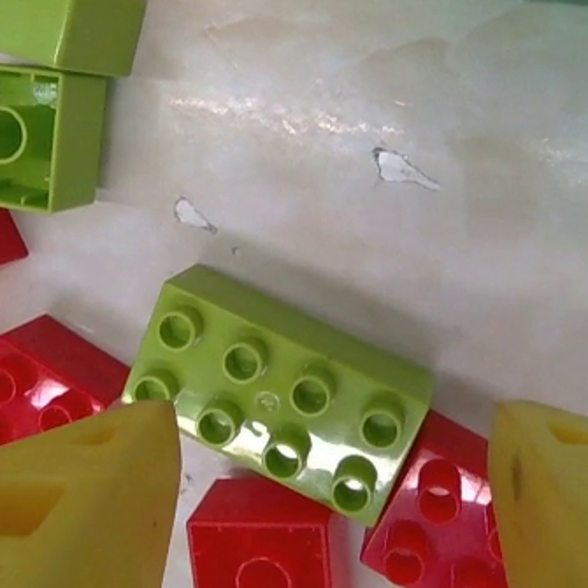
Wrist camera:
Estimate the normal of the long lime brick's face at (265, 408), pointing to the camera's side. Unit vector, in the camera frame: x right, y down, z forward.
(-0.23, 0.21, -0.95)

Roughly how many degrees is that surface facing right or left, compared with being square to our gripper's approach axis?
12 degrees left

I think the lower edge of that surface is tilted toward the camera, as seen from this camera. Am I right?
No

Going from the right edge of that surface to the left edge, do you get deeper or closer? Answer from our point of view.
Deeper

